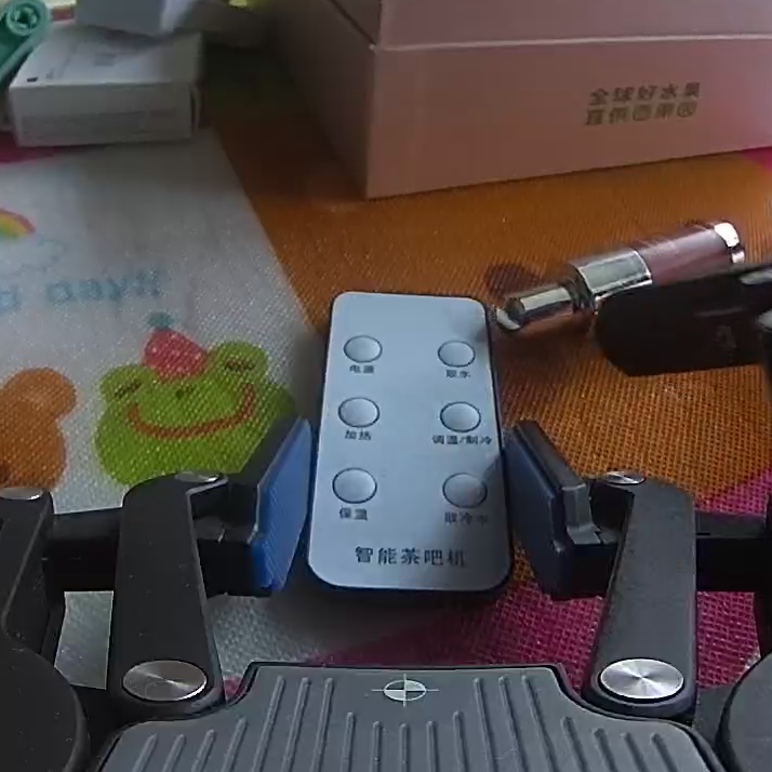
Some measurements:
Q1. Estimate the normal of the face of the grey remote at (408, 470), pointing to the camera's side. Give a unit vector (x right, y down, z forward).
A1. [-0.01, -0.66, -0.75]

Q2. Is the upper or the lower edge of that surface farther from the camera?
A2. Upper.

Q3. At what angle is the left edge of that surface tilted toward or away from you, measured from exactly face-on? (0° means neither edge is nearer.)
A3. Toward by 1 degree.

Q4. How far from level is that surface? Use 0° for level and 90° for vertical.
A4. 6 degrees.

